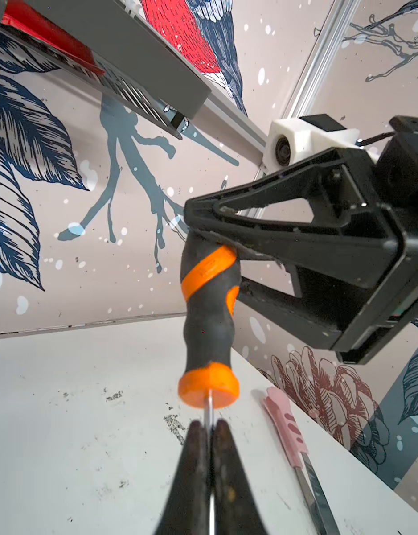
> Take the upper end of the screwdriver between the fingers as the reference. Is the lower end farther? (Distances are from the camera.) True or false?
False
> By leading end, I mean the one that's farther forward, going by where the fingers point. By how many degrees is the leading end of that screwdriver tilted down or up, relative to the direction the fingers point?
24° up
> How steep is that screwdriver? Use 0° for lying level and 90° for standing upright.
33°
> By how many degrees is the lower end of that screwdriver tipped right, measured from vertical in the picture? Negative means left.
-1
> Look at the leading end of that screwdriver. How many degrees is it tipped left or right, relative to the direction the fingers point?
2° right
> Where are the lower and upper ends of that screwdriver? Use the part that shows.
<207, 436> and <211, 230>
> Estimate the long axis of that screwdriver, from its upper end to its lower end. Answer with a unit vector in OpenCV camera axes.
[-0.02, 0.78, -0.62]
